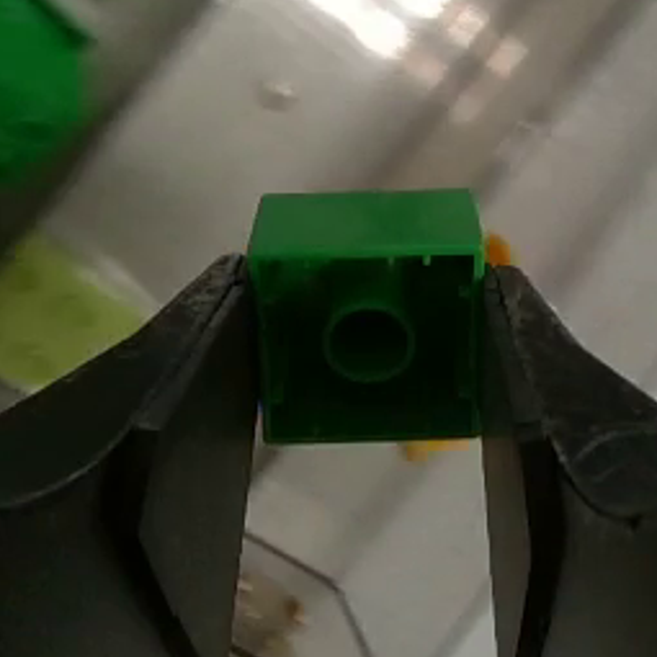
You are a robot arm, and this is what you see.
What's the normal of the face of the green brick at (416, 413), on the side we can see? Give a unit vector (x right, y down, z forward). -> [0.00, 0.43, -0.90]
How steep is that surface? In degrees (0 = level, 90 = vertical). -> 15°
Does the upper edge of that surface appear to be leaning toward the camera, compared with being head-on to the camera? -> yes
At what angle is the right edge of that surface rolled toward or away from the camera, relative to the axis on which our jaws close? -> 5° away
